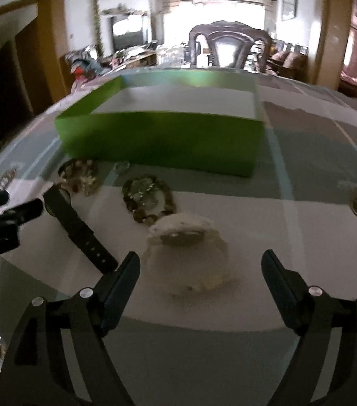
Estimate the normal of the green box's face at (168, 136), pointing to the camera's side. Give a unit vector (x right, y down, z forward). x=-0.26, y=0.77, z=-0.58
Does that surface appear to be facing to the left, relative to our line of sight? Yes.
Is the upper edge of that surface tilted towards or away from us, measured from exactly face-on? Towards.
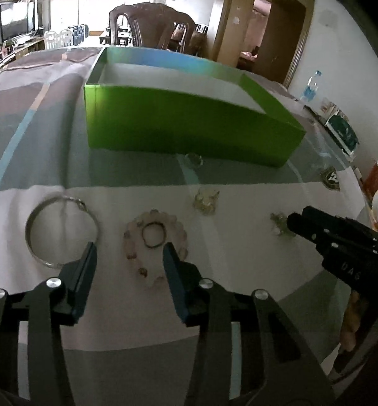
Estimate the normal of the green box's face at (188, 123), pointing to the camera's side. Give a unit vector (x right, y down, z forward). x=0.19, y=0.84, z=-0.51
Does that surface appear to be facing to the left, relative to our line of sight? No.
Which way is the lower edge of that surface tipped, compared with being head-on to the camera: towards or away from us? Away.
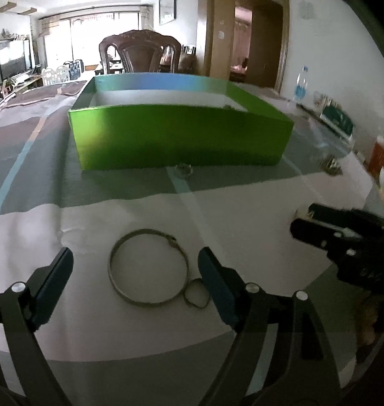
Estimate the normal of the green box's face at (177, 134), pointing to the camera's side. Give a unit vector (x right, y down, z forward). x=0.28, y=0.74, z=-0.62
